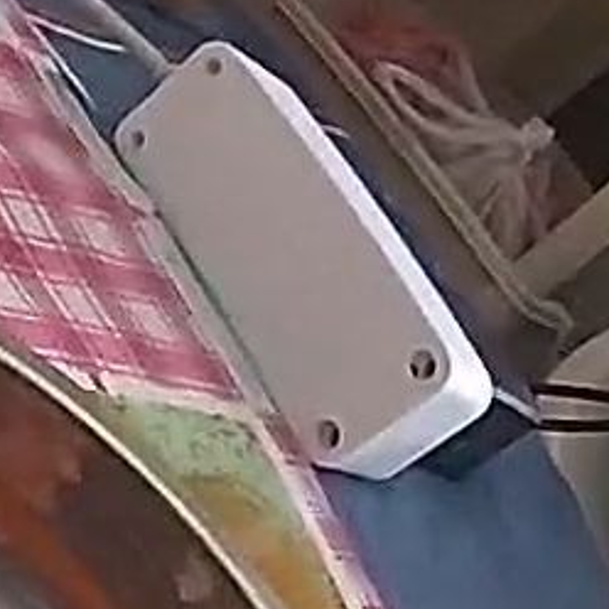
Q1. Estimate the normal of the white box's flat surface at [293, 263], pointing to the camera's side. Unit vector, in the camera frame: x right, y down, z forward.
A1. [-0.45, -0.23, -0.86]

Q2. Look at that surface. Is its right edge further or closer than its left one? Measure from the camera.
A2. closer

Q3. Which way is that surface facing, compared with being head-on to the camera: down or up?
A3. up

